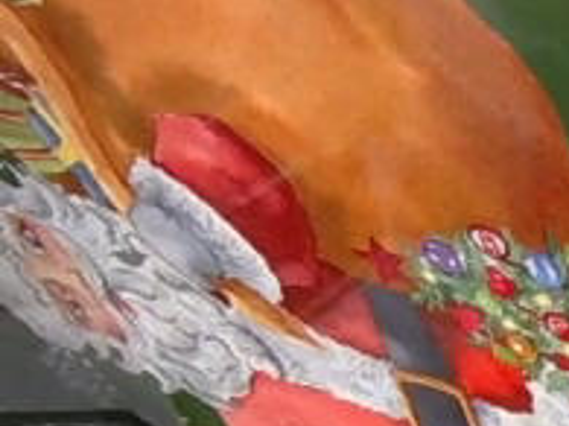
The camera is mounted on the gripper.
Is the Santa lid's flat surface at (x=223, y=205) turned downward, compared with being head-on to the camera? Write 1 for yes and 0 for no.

1

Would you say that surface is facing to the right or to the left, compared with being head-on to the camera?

left

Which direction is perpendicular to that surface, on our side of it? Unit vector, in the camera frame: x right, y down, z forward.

(-0.62, 0.57, -0.54)

